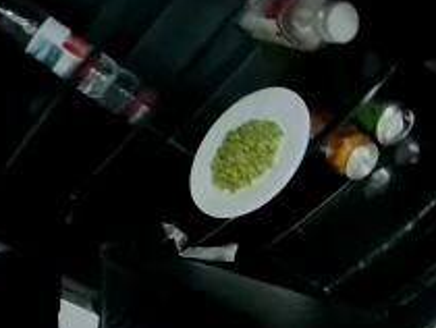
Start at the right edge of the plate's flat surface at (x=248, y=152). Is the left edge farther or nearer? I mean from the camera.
Farther.

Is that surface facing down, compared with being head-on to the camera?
Nope.

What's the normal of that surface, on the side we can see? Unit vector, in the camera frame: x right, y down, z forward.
x=-0.64, y=-0.47, z=-0.61

